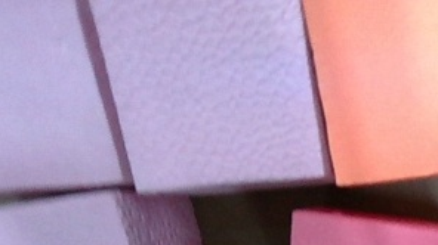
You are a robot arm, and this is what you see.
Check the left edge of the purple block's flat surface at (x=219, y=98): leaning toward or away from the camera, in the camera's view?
Away.
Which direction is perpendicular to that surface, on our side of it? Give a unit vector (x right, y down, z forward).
[-0.32, -0.04, -0.95]
